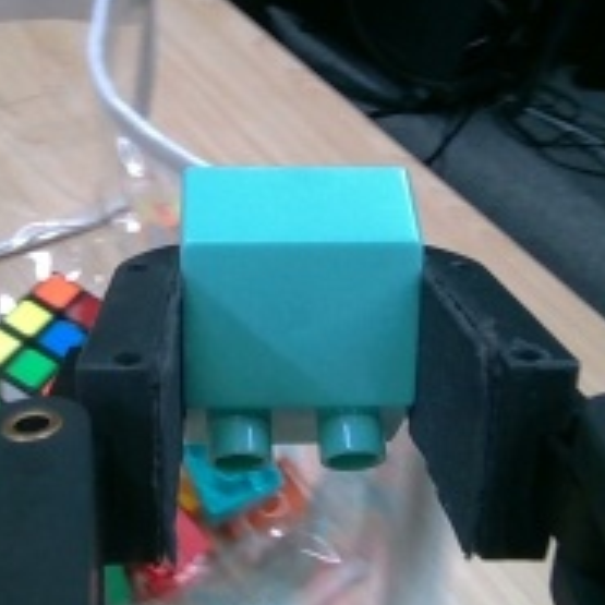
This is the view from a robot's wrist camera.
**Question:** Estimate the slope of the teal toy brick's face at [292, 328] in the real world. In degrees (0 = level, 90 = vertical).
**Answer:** 49 degrees

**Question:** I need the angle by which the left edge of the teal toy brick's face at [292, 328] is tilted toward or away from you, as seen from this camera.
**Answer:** Toward by 5 degrees

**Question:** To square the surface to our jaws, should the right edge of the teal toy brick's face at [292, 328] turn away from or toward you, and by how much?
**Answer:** 0 degrees

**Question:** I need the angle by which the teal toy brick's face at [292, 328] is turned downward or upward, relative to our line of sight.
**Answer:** Down by 10 degrees

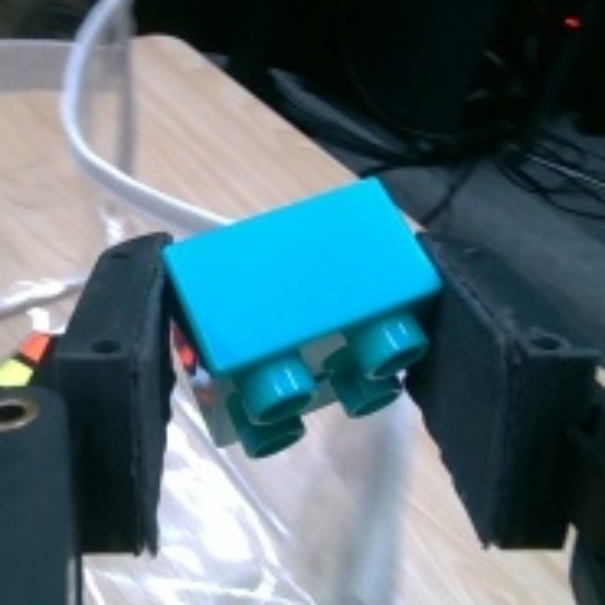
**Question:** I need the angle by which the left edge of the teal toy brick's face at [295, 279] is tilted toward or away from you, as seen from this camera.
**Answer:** Toward by 1 degree

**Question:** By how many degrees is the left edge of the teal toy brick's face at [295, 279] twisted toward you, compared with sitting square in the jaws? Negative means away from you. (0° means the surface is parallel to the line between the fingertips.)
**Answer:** -4

